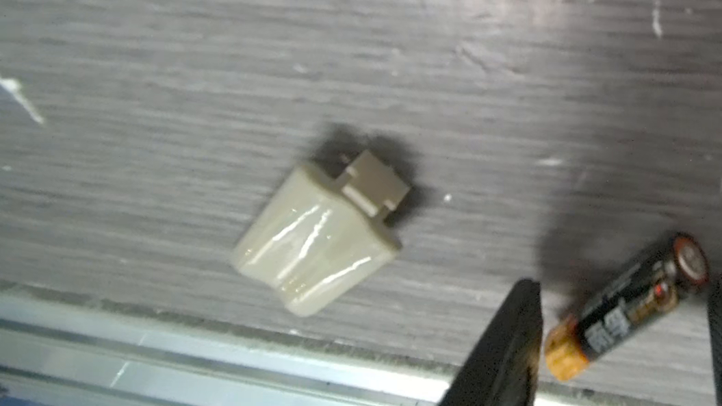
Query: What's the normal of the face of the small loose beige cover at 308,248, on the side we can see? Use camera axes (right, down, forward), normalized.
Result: x=-0.57, y=0.70, z=-0.43
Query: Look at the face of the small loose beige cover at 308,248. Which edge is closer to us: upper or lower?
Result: Upper.
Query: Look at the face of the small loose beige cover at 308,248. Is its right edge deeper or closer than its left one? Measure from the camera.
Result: Closer.
